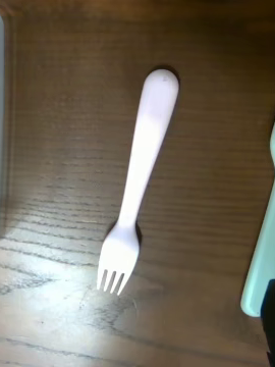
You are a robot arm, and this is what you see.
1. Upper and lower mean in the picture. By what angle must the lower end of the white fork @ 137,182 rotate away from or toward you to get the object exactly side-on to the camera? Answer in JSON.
{"turn": "toward", "degrees": 13}
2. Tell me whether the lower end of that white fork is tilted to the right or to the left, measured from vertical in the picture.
Left.
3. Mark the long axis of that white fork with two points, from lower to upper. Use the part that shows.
109,292 and 166,70
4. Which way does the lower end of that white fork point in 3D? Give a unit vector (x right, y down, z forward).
[-0.24, 0.95, 0.20]
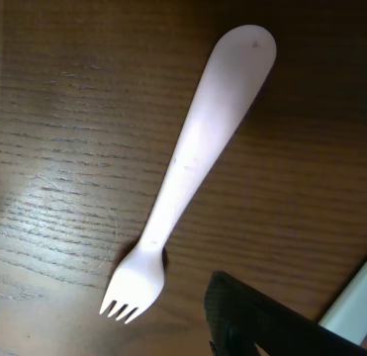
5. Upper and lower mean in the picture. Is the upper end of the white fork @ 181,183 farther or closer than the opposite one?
Closer.
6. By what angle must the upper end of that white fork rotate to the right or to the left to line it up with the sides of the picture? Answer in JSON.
{"turn": "left", "degrees": 25}
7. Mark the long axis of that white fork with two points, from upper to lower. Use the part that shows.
255,25 and 116,322
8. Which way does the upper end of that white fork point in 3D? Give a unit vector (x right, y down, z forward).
[0.38, -0.87, -0.32]
